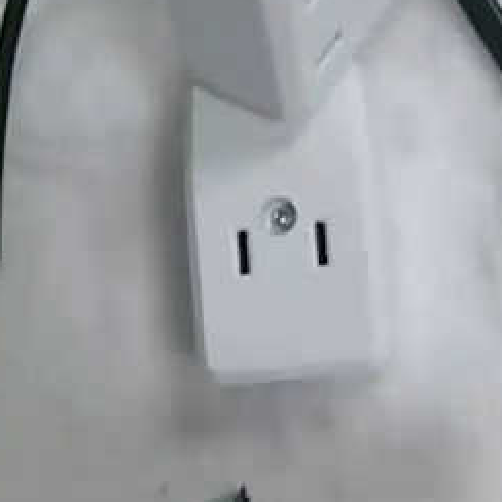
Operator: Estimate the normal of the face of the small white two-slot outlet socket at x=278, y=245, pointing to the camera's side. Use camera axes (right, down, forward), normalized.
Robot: x=-0.26, y=-0.08, z=-0.96
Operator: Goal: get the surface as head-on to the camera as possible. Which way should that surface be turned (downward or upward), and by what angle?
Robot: Turn it 5 degrees downward
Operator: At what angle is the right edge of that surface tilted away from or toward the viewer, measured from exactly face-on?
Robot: 13 degrees toward the viewer
